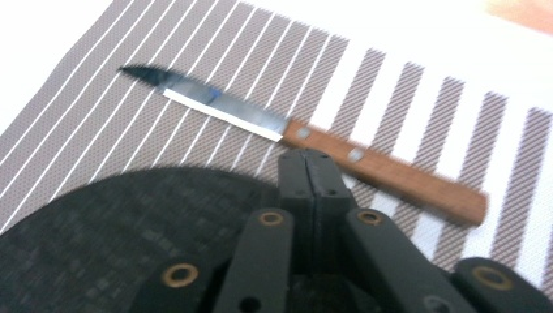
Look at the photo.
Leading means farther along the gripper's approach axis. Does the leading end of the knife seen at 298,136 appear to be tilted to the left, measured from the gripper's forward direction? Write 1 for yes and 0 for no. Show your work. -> Ends: left 122,63; right 486,213
Axis, right to left (right, down, forward): x=-0.88, y=-0.39, z=0.27
Fingers: x=-0.01, y=-0.31, z=0.95
Result: 1
